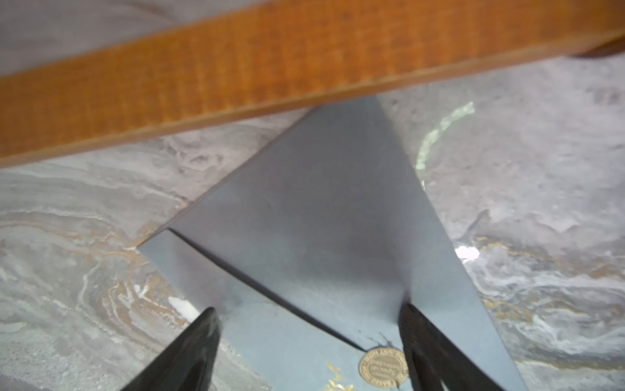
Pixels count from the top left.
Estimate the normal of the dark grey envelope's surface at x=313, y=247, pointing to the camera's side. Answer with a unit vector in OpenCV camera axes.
x=-0.07, y=0.36, z=-0.93
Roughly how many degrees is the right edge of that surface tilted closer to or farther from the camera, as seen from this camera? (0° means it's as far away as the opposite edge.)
closer by 5 degrees
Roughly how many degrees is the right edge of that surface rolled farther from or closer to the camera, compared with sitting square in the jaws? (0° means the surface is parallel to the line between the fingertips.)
closer by 5 degrees
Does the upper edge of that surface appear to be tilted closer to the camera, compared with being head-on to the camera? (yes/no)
yes
